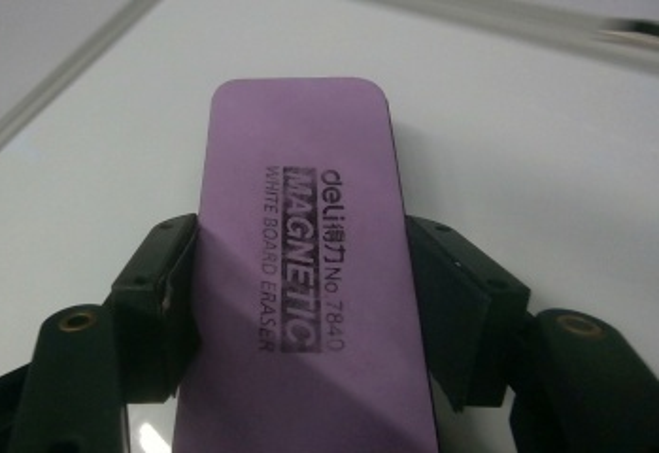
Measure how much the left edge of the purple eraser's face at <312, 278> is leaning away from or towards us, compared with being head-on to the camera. 4° towards
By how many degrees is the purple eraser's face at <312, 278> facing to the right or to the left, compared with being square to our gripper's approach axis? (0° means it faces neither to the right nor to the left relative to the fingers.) 4° left
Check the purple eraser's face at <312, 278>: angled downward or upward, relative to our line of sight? up
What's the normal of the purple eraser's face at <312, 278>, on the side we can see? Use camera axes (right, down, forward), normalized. [0.11, -0.42, -0.90]
